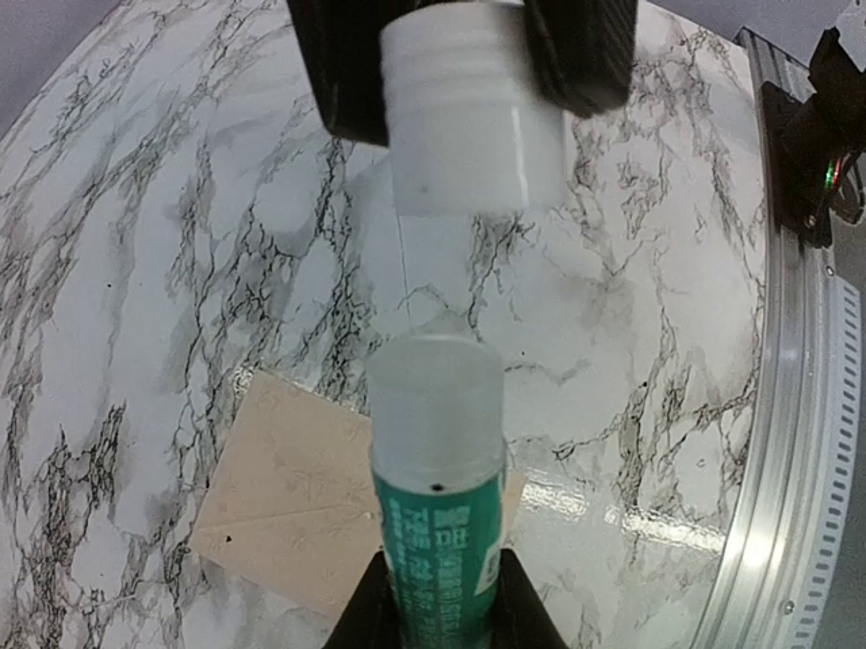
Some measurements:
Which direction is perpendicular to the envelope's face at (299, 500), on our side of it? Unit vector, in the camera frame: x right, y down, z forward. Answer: (0.04, -0.30, -0.95)
